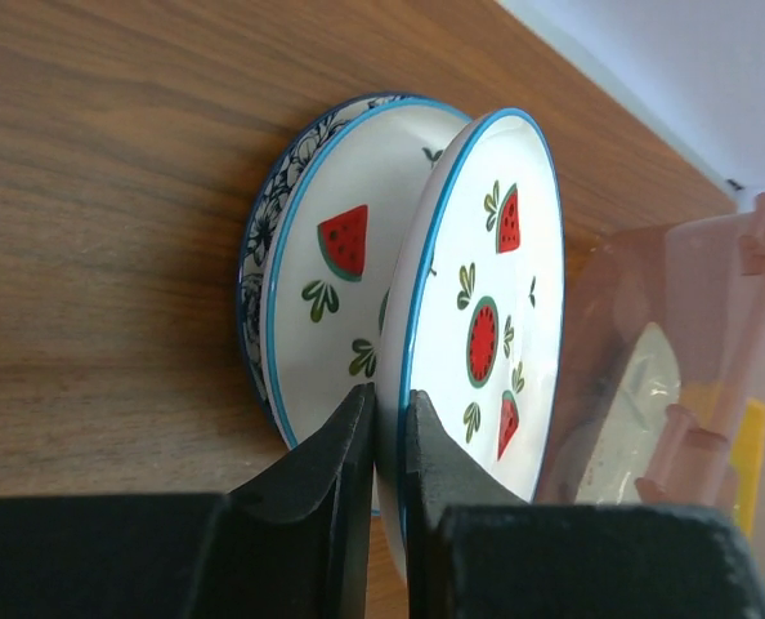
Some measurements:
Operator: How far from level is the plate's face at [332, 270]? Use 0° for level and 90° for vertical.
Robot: 6 degrees.
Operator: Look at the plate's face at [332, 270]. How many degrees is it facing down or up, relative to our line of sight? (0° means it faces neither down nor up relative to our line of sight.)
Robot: Down by 4 degrees.
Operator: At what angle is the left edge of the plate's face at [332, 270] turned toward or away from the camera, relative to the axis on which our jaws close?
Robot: Toward by 48 degrees.
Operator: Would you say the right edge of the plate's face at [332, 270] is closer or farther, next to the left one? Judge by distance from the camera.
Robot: Farther.
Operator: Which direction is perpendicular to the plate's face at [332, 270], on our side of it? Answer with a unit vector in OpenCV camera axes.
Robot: x=0.70, y=0.10, z=-0.71
